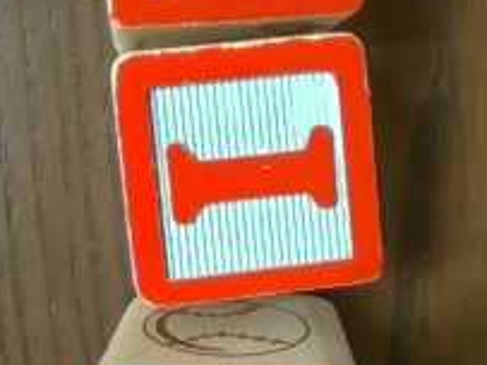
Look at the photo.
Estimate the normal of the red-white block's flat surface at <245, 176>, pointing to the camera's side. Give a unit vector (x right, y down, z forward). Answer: (0.12, 0.06, -0.99)
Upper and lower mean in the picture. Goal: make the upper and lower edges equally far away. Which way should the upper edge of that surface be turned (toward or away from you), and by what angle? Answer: turn it 3° away from me
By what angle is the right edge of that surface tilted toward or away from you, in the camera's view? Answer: 7° away
